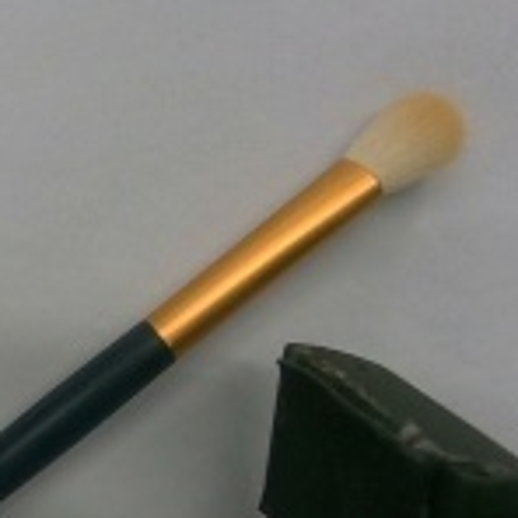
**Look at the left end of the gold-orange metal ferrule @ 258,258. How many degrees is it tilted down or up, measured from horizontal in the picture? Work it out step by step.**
Ends: left 161,336; right 368,171
Result: Down by 39 degrees.

